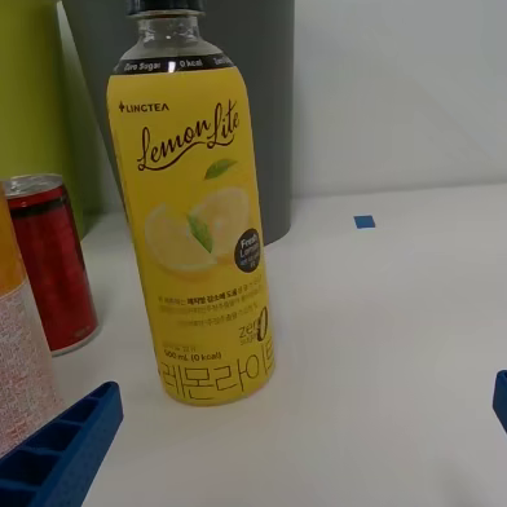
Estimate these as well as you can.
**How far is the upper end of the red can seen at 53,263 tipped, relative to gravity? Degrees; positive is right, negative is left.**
-2

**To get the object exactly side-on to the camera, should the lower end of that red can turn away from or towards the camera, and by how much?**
Turn it 19° towards the camera

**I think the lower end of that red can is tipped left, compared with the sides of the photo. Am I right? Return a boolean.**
False

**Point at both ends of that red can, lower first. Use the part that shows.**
78,348 and 27,175

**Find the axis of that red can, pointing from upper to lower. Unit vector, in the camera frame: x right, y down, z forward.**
[0.13, 0.92, 0.38]

